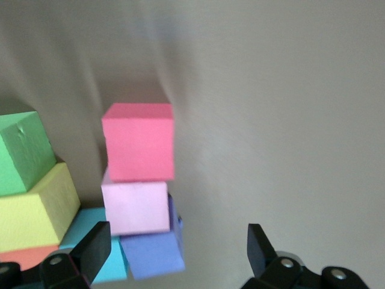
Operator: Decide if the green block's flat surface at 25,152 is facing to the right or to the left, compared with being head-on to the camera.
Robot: Right
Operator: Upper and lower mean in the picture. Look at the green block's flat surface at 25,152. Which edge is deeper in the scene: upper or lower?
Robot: Upper
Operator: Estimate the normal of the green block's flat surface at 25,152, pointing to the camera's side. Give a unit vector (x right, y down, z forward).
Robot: x=0.99, y=-0.14, z=0.01
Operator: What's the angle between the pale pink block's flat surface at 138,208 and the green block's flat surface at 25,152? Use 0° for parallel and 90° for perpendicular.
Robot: 86 degrees
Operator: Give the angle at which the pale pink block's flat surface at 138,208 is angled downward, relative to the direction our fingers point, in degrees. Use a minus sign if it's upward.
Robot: 15
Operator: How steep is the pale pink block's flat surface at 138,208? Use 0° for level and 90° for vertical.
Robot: 4 degrees
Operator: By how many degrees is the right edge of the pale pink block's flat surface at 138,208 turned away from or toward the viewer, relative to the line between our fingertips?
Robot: 7 degrees away
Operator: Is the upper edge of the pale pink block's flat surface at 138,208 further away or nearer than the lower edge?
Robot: Nearer
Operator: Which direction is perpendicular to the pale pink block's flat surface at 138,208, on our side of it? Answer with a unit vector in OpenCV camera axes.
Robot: x=0.13, y=0.33, z=-0.93
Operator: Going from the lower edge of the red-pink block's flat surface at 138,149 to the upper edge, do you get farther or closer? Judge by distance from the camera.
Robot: Closer
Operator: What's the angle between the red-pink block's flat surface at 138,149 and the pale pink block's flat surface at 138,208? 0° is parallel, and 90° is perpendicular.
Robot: 3 degrees
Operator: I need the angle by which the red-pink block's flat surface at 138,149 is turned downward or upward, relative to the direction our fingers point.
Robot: 18 degrees down
